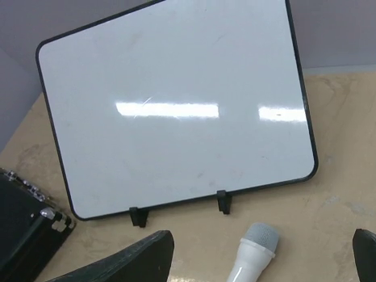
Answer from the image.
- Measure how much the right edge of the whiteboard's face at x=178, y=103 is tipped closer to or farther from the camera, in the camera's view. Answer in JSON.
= {"direction": "closer", "degrees": 28}
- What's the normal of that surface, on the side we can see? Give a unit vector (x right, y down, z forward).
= [-0.44, -0.04, -0.90]
